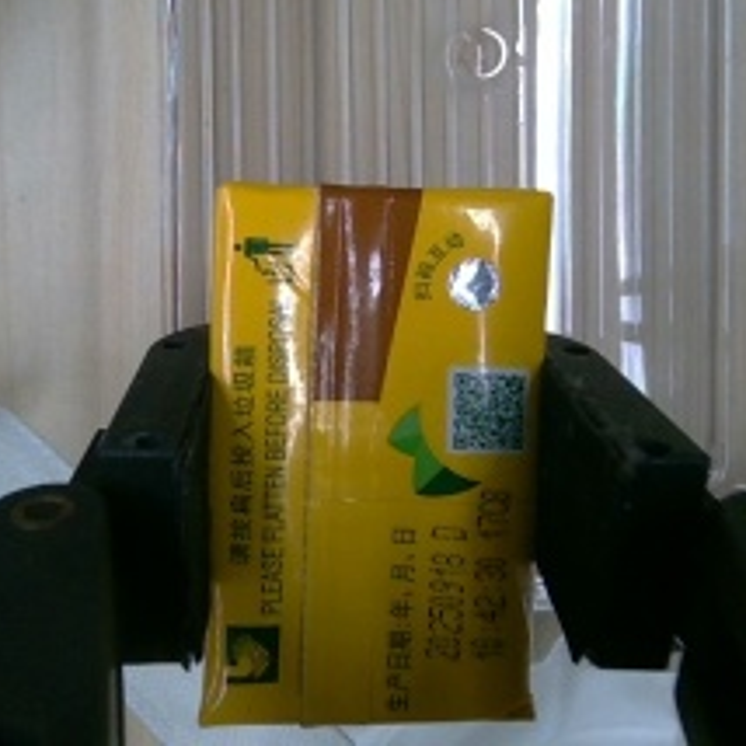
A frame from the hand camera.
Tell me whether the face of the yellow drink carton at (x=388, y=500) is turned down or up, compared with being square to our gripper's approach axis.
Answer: up
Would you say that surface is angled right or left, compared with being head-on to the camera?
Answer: right
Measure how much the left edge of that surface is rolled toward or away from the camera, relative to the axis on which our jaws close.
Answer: 3° toward
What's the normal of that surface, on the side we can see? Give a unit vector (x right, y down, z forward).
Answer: [0.16, 0.06, -0.99]
